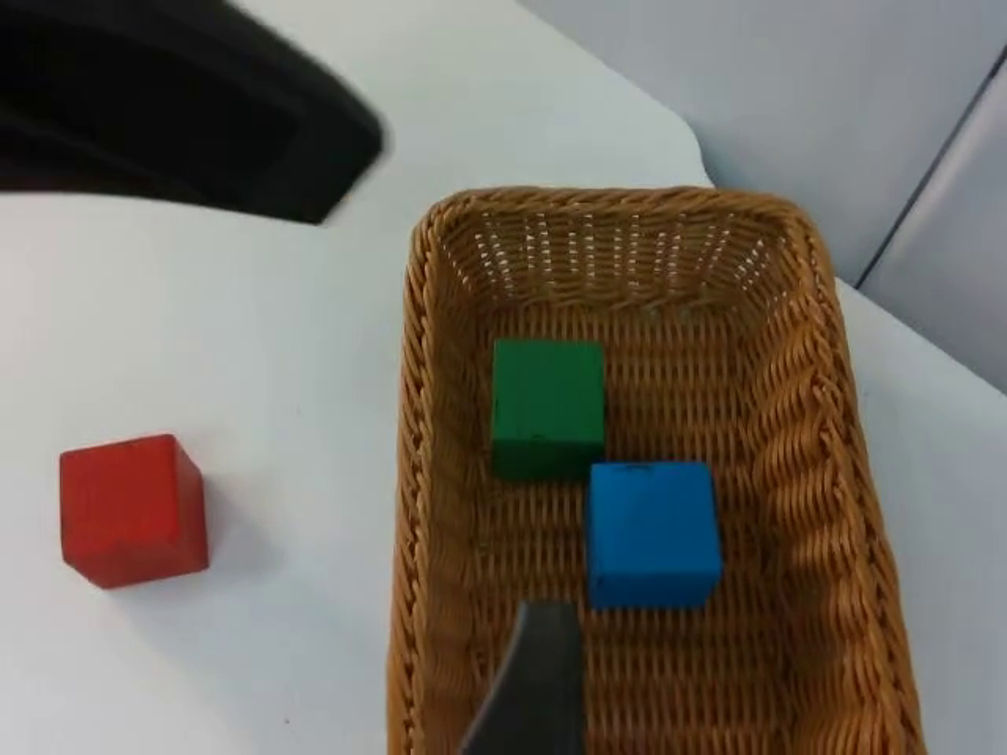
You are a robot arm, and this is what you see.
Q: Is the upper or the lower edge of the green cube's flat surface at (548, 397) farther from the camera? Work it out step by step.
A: Normal (right, down, forward): [0.03, -0.46, -0.89]
Result: the upper edge
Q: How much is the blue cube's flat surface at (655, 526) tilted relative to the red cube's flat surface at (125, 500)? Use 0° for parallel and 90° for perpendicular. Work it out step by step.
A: Normal (right, down, forward): [0.02, -0.49, -0.87]
Other normal: [0.04, -0.48, -0.88]
Result: 1 deg
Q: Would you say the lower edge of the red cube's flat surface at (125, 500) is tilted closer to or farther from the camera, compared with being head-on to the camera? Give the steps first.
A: Normal (right, down, forward): [0.04, -0.48, -0.88]
Result: closer to the camera
